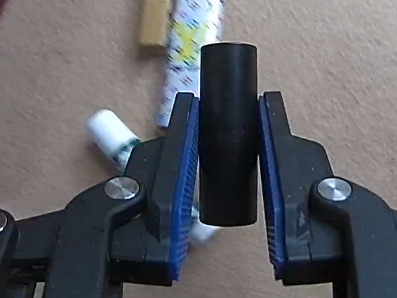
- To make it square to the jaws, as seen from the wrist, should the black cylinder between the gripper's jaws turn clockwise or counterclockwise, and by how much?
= turn it CCW by 3 degrees
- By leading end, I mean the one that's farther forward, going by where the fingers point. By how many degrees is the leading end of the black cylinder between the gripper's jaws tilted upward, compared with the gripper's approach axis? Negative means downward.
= 65
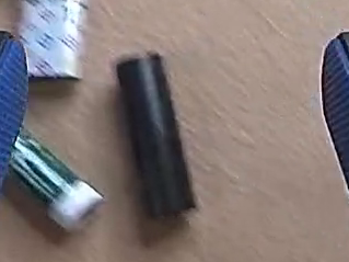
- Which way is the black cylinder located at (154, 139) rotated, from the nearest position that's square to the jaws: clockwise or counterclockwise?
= CCW
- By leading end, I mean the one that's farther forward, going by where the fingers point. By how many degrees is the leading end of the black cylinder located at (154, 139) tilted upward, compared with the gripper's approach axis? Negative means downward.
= 47
